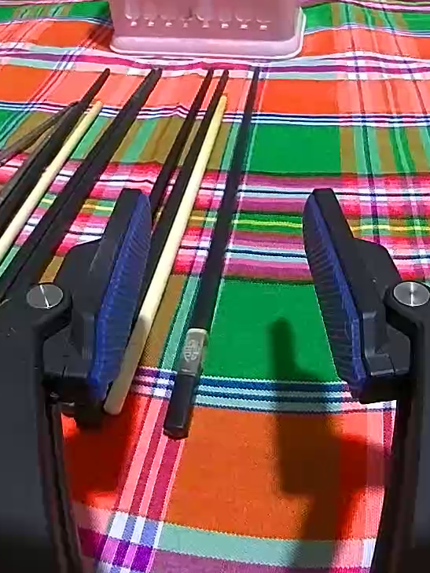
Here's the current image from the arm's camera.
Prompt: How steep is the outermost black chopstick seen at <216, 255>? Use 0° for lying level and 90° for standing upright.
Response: 1°

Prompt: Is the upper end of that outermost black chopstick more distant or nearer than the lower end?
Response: more distant

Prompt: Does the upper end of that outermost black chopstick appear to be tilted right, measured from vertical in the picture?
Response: yes

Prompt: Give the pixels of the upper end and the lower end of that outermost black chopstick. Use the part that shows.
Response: <258, 68> and <171, 438>

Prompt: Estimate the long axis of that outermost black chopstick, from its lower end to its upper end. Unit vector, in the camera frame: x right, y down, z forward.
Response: [0.17, -0.77, 0.62]

